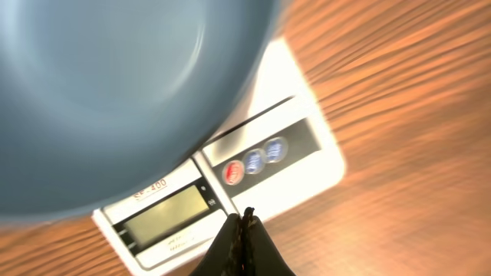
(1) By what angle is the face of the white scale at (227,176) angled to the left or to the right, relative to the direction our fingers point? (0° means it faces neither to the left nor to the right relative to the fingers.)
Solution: 3° to the right
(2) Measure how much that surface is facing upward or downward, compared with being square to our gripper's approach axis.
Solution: 18° upward
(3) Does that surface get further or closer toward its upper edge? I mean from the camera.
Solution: Closer
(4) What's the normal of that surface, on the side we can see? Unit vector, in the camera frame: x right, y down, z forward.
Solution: x=0.04, y=0.13, z=-0.99
